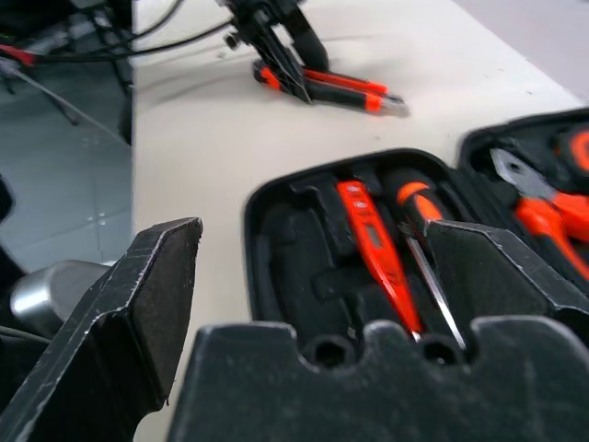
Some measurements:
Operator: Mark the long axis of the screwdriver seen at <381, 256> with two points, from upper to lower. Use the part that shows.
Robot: <345, 179> and <419, 339>
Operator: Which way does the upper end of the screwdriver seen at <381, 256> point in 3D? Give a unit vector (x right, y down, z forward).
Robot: x=-0.26, y=-0.79, z=0.56
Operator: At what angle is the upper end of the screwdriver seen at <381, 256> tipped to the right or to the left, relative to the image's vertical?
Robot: 25 degrees to the left
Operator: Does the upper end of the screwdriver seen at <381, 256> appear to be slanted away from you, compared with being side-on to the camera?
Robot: Yes
